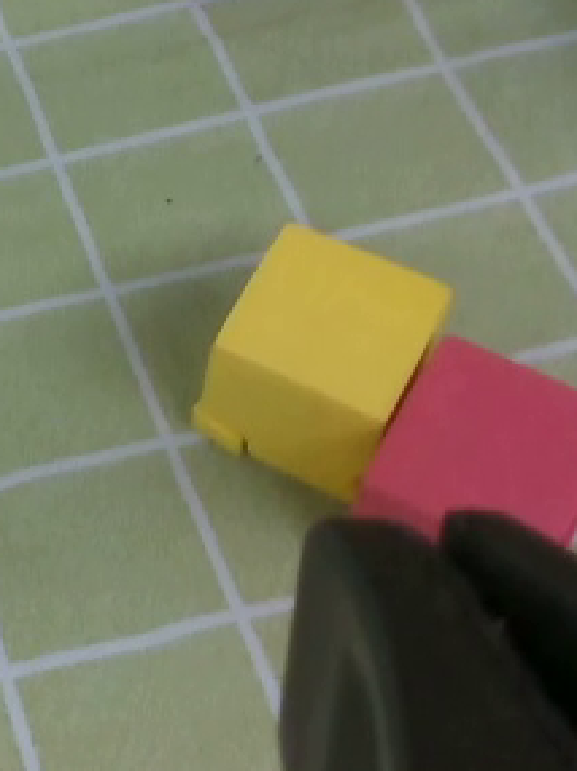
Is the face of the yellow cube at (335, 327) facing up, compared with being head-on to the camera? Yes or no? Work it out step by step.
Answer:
Normal (right, down, forward): [0.10, -0.49, -0.86]
Result: yes
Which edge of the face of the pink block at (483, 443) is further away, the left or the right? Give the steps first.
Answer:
Normal (right, down, forward): [0.12, -0.49, -0.86]
Result: right
